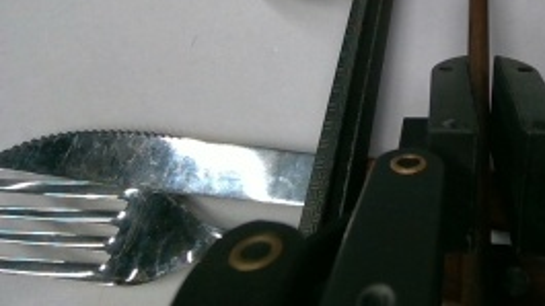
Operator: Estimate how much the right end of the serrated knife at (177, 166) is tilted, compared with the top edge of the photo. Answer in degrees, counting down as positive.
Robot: 6
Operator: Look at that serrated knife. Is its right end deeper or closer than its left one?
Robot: closer
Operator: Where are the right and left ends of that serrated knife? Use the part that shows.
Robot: (310, 179) and (2, 149)
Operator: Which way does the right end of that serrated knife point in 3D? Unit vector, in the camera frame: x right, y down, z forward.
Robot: (0.90, 0.12, -0.42)
